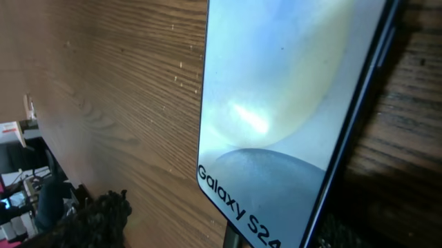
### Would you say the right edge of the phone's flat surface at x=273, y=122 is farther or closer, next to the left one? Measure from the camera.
Closer.

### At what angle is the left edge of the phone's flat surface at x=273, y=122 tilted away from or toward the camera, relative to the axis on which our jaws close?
Away by 47 deg.

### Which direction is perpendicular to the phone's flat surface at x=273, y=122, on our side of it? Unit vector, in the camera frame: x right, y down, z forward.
x=-0.73, y=0.12, z=-0.68

